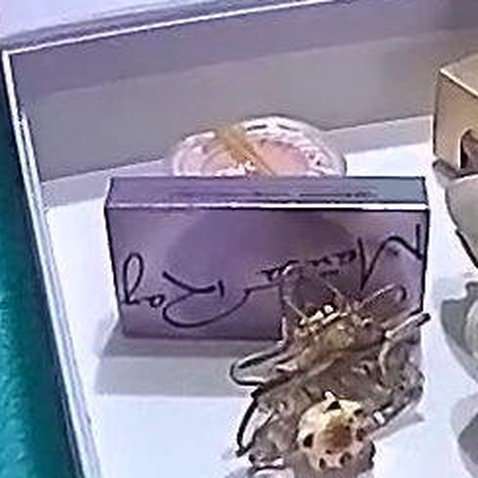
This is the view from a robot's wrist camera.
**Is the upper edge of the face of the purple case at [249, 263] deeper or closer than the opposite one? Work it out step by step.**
Normal (right, down, forward): (-0.04, 0.64, -0.77)
Result: closer

